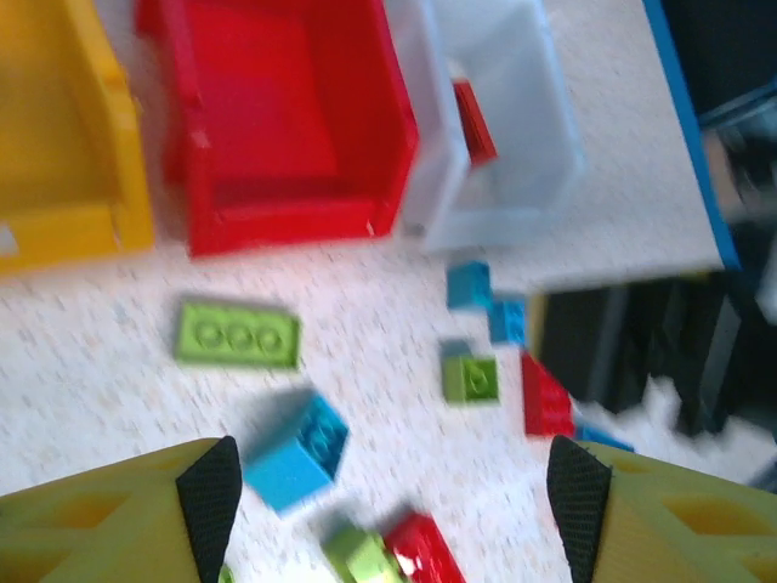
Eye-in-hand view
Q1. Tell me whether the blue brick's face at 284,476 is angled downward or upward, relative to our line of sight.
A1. Downward

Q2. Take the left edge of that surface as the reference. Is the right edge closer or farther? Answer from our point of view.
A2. Closer

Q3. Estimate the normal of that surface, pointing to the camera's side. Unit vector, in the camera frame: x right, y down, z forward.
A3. (-0.11, 0.30, -0.95)

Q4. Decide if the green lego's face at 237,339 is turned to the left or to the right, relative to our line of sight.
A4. To the right

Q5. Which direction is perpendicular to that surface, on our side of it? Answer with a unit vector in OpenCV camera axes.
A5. (0.52, -0.17, -0.84)

